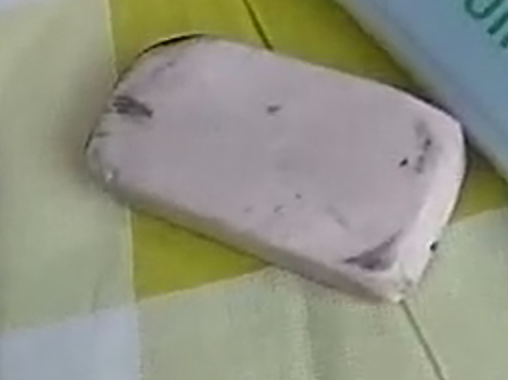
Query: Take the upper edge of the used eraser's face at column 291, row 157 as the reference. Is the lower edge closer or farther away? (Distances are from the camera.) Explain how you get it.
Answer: Normal (right, down, forward): [-0.34, -0.39, -0.86]
Result: closer
